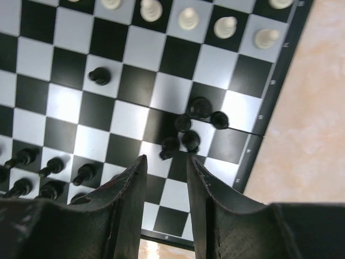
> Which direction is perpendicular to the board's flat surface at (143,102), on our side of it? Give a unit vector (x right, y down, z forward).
(-0.05, 0.23, -0.97)
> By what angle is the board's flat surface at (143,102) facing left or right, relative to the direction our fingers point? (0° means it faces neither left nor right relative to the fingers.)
4 degrees left
